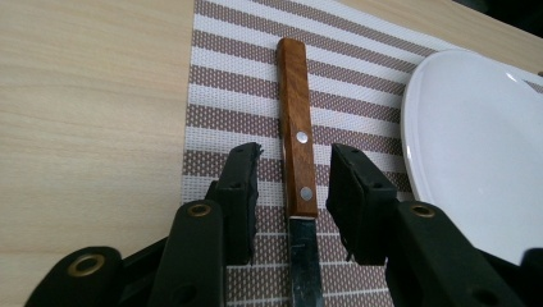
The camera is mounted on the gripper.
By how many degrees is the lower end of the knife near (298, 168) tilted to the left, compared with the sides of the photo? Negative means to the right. -4
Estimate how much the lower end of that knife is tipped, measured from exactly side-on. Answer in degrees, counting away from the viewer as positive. -19
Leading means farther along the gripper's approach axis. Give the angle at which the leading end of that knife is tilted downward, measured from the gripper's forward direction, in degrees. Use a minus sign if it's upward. -54
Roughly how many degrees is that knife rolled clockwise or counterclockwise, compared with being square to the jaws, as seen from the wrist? 2° counterclockwise
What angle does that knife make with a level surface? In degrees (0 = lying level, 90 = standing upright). 4°
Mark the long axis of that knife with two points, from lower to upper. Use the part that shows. (307, 306) and (290, 38)
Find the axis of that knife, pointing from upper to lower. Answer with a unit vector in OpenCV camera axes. x=0.03, y=0.95, z=-0.32
